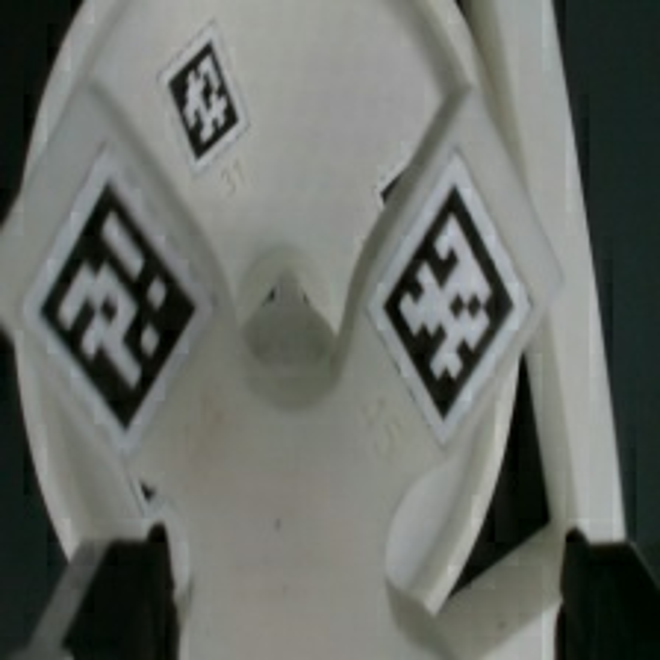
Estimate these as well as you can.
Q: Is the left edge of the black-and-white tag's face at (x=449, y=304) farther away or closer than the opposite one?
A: Closer
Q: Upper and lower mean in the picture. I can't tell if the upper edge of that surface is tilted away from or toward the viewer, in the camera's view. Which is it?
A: Toward
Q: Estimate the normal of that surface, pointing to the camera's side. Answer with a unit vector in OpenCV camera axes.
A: [0.10, 0.23, -0.97]
